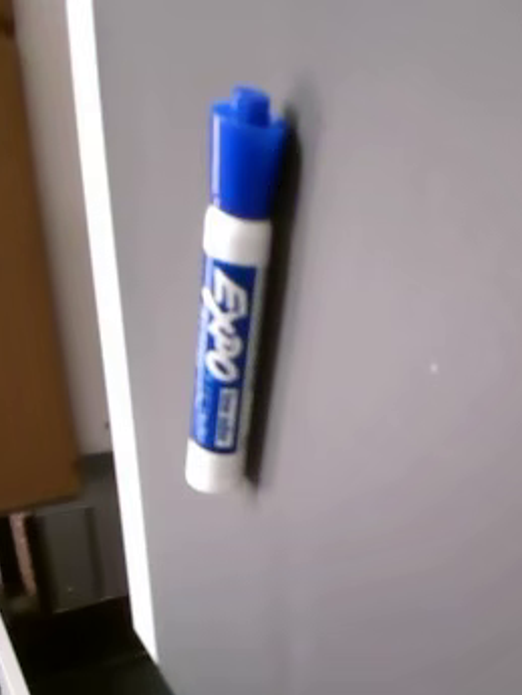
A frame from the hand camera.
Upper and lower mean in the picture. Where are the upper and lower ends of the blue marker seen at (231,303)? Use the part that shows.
(253,89) and (212,493)
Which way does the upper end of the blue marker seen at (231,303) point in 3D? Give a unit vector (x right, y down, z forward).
x=0.13, y=-0.81, z=-0.57
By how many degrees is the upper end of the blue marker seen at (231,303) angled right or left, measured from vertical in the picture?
right by 6°
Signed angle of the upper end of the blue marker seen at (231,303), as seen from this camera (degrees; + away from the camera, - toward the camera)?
-35
